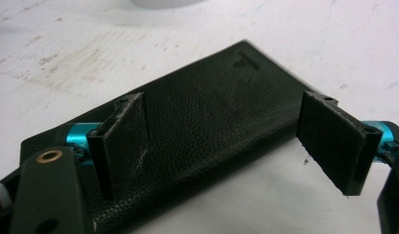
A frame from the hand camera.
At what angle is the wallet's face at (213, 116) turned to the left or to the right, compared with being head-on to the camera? left by 11 degrees
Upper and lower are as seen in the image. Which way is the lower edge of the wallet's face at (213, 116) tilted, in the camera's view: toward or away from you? toward
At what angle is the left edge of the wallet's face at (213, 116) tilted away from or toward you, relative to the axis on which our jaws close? away by 10 degrees
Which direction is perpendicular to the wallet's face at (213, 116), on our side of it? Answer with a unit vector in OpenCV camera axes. [-0.20, -0.61, -0.77]
